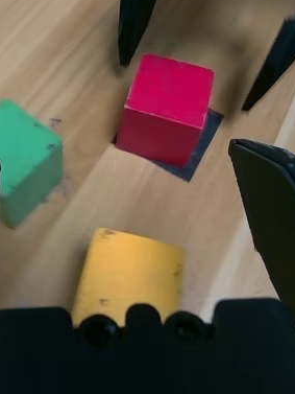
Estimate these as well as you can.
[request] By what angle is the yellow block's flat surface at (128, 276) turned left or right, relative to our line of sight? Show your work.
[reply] Normal (right, down, forward): [0.18, -0.43, -0.88]
Result: 8° right
